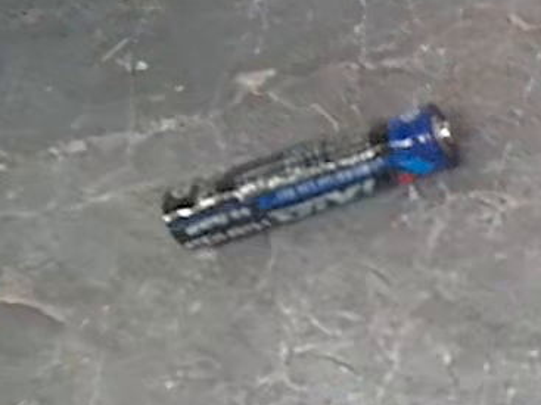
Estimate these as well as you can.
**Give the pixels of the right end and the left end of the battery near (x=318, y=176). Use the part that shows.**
(x=452, y=130) and (x=167, y=227)

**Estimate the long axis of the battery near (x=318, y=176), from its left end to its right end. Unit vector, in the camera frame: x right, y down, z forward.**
[0.83, -0.31, -0.46]

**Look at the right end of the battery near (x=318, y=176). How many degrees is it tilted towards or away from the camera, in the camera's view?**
Towards by 25°.

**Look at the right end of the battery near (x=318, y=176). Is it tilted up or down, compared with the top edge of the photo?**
Up.

